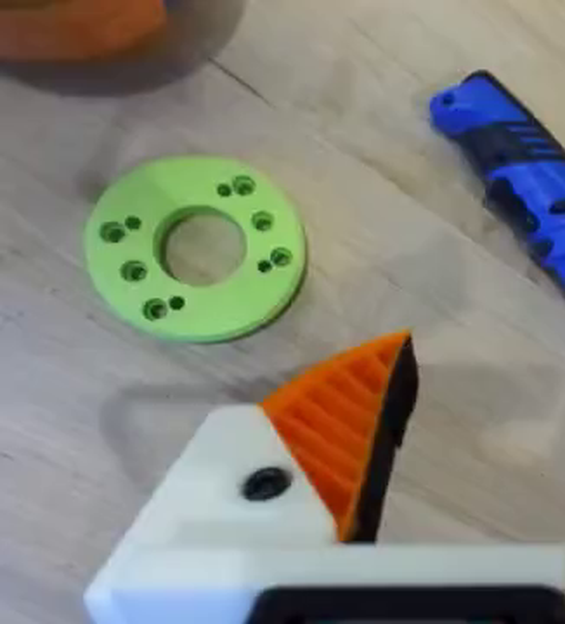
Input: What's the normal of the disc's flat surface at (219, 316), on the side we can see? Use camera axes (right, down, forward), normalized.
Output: [-0.01, -0.11, -0.99]
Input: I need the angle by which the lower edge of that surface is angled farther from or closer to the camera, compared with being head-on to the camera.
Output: Closer by 6 deg
